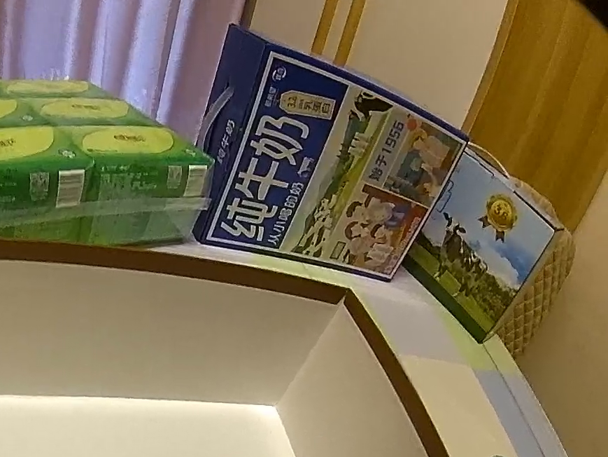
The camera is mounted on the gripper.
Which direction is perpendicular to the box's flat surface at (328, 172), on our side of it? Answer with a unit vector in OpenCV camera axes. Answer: [0.41, 0.55, -0.73]
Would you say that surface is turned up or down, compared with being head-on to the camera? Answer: Down
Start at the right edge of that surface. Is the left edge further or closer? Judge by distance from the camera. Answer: Closer
